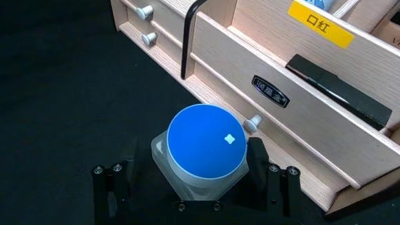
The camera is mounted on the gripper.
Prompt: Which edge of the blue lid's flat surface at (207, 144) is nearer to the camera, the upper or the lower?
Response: the lower edge

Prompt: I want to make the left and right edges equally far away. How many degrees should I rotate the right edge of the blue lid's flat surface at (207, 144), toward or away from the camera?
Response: turn it 6 degrees toward the camera

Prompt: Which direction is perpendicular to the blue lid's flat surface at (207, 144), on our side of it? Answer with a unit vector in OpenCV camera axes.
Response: x=0.08, y=-0.50, z=-0.86

